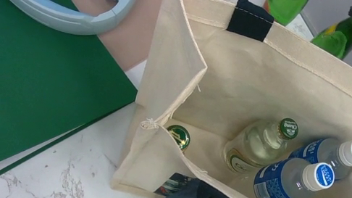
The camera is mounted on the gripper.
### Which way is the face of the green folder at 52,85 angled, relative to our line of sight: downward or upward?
up

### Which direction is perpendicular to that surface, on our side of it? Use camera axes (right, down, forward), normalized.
x=0.40, y=-0.45, z=-0.80

